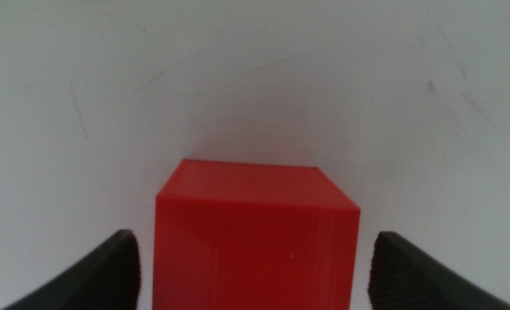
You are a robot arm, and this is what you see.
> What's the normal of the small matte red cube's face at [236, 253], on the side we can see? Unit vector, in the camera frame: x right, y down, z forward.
(0.09, 0.15, -0.99)
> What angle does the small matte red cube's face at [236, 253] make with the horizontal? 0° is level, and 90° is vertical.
2 degrees
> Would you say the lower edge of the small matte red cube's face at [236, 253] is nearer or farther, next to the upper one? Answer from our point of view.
farther
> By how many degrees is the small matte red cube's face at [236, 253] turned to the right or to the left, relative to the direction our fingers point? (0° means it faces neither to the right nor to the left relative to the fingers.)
right by 2 degrees
